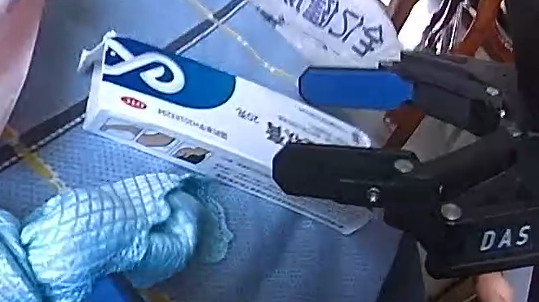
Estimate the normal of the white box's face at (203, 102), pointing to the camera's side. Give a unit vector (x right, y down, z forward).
(0.56, -0.55, -0.62)
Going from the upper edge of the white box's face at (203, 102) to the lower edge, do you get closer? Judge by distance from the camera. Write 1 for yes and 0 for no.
1
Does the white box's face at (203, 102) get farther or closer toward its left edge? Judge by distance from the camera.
closer
